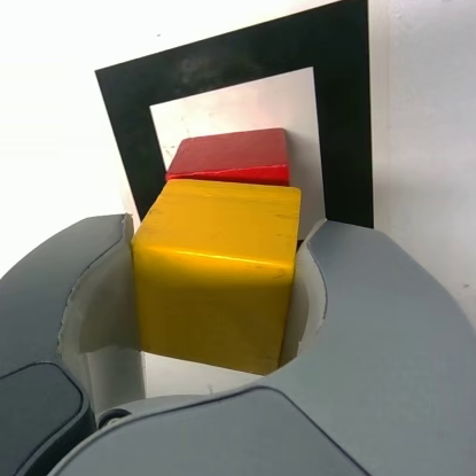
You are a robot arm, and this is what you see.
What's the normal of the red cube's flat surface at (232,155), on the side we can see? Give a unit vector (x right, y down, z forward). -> (-0.07, -0.87, -0.48)
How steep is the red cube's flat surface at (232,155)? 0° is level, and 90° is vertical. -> 90°.
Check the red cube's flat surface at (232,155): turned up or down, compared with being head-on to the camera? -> Up.
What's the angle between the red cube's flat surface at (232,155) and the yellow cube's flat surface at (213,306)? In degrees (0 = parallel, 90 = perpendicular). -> 87°.
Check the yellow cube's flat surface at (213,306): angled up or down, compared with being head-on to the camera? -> Down.
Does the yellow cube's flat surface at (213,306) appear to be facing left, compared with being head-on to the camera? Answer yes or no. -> Yes.
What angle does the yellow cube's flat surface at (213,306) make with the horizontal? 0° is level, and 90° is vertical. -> 6°.
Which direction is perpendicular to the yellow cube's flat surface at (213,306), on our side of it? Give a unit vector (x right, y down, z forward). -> (-0.13, 0.44, -0.89)
